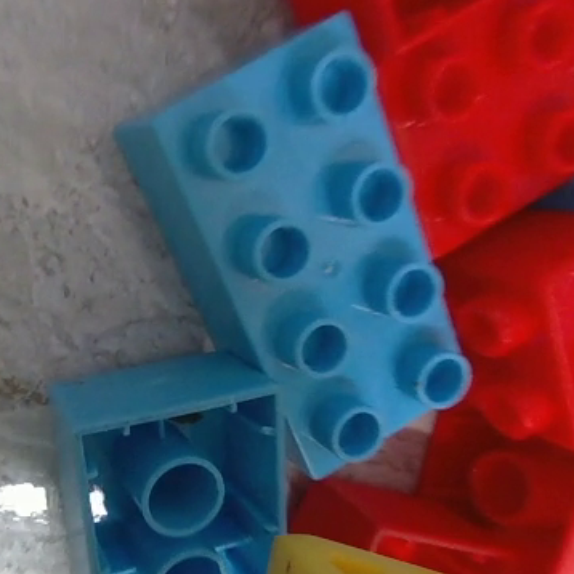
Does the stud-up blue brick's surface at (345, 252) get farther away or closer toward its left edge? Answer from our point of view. Closer.
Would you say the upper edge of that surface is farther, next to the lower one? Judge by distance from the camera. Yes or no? No.
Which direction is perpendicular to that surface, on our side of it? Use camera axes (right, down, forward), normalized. [0.45, 0.21, -0.87]
